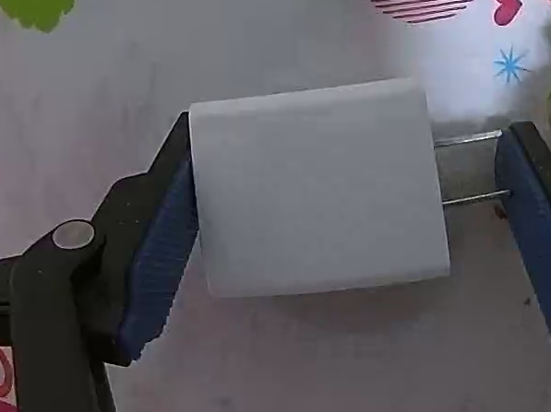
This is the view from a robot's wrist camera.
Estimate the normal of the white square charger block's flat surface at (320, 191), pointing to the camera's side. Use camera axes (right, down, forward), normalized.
[-0.16, 0.05, -0.99]

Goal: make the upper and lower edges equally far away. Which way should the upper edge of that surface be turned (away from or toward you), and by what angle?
Turn it away from me by 1°.

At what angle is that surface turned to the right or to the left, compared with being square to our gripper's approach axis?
Left by 3°.

